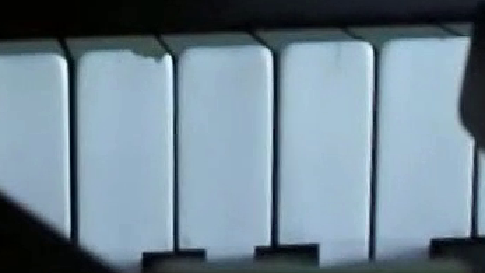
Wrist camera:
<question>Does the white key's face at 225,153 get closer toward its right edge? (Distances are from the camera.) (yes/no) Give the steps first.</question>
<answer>Normal (right, down, forward): [0.27, 0.31, -0.91]
Result: No</answer>
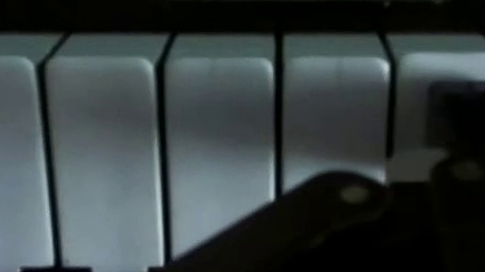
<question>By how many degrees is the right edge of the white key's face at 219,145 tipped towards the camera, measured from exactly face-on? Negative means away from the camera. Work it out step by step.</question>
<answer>Normal (right, down, forward): [-0.03, 0.40, -0.92]
Result: 3</answer>
